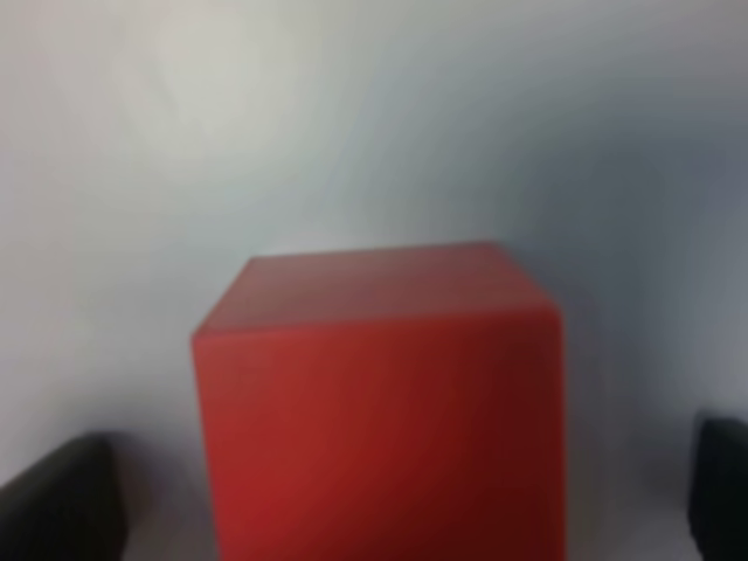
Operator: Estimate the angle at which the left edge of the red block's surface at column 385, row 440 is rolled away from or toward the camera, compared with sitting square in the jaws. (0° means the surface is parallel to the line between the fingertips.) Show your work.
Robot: Normal (right, down, forward): x=0.06, y=0.24, z=-0.97
Line between the fingertips: x=1.00, y=-0.01, z=0.00
Result: Toward by 3°
